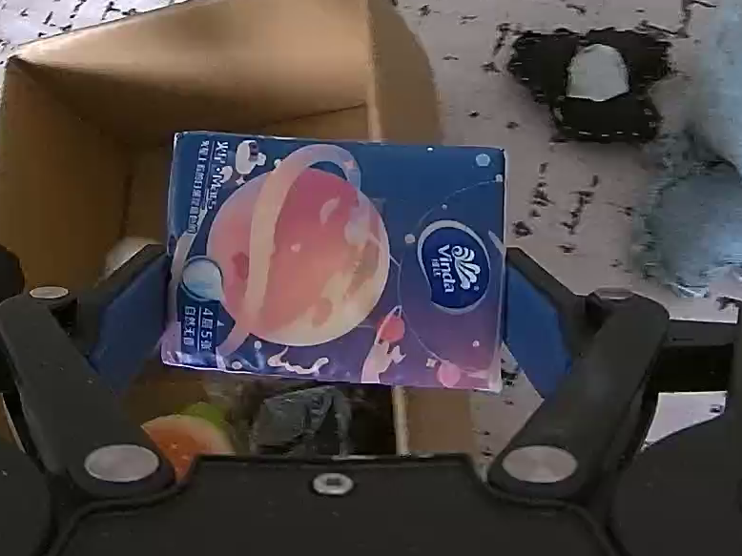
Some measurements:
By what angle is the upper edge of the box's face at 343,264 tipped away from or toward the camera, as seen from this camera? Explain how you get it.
Normal (right, down, forward): [-0.02, -0.11, -0.99]
Result: Away by 7 deg
